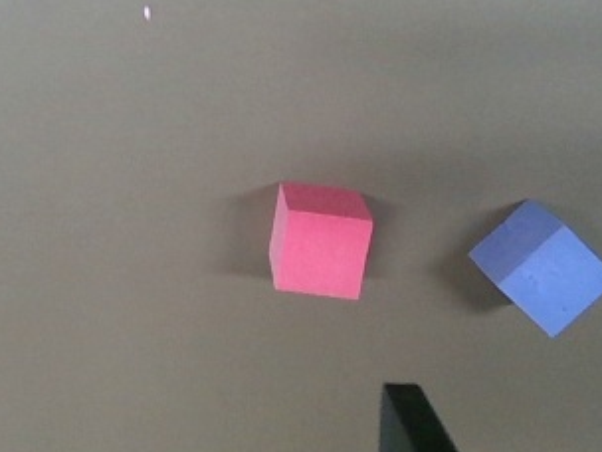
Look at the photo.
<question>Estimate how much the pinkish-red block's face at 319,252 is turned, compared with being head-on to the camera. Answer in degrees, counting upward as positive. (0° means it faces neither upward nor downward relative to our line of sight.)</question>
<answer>-23</answer>
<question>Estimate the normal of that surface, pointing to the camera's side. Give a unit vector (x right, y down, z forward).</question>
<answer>x=0.10, y=0.35, z=-0.93</answer>
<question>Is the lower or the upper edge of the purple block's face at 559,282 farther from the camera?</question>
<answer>Lower.</answer>
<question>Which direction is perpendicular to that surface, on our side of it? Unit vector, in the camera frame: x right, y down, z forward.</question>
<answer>x=0.09, y=0.34, z=-0.94</answer>
